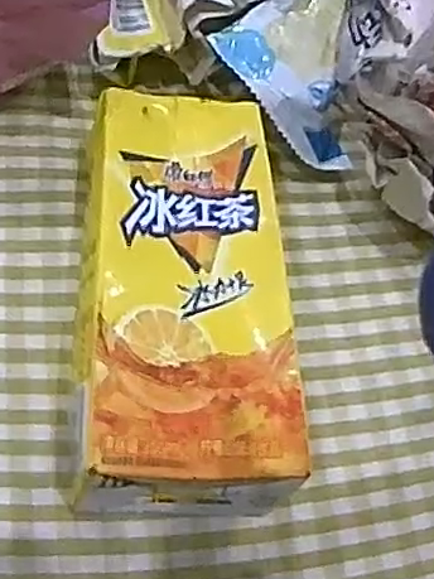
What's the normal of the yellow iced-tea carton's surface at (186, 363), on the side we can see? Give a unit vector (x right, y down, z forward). [0.24, -0.56, -0.80]
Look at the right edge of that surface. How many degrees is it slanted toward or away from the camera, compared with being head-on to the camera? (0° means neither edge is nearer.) away by 14°
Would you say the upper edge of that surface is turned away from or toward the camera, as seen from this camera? away
